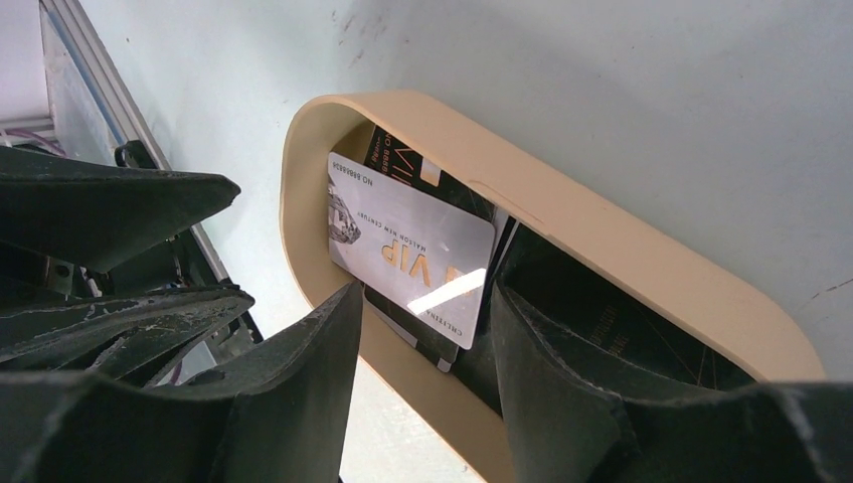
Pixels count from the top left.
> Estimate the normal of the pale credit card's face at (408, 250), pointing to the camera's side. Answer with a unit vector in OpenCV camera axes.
x=-0.66, y=0.30, z=-0.69
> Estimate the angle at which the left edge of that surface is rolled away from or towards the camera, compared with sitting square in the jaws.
41 degrees away
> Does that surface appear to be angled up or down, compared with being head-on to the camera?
Down
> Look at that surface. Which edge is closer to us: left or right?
Right
